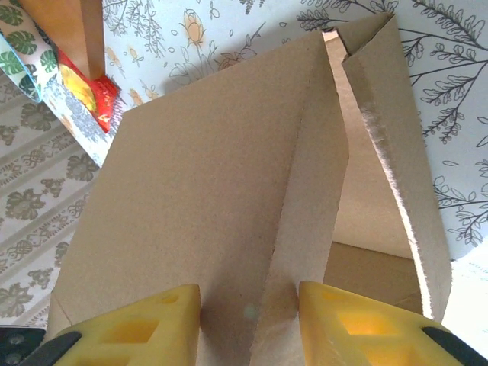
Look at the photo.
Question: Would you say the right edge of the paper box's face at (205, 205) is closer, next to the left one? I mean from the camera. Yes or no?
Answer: yes

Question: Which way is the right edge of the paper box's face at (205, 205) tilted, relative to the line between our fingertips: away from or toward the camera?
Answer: toward

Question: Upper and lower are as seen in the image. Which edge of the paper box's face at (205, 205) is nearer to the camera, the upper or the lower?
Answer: lower

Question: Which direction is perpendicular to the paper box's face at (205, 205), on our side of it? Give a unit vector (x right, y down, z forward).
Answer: x=-0.69, y=-0.34, z=-0.65

